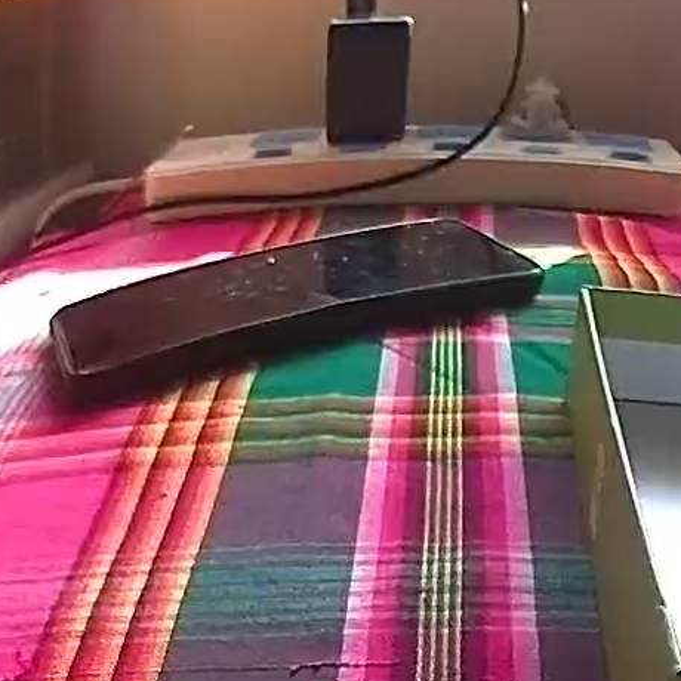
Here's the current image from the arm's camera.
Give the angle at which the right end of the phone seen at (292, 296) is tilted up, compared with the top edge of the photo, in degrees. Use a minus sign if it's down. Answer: 14
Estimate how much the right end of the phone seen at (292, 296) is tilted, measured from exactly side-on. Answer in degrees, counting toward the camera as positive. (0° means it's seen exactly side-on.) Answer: -20
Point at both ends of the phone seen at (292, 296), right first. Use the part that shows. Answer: (536, 252) and (54, 369)
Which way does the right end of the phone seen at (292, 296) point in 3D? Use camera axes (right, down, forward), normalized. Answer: (0.91, -0.21, 0.35)
